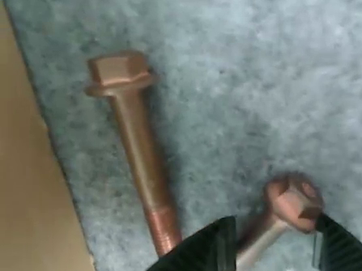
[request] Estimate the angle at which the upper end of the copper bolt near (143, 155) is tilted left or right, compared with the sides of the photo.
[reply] Left by 17 degrees
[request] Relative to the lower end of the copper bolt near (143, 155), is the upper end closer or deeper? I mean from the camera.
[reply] Closer
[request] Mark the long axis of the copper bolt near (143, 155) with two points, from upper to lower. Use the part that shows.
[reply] (112, 53) and (172, 251)
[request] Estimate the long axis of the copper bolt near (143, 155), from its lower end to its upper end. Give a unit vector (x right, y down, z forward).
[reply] [-0.21, -0.91, -0.35]
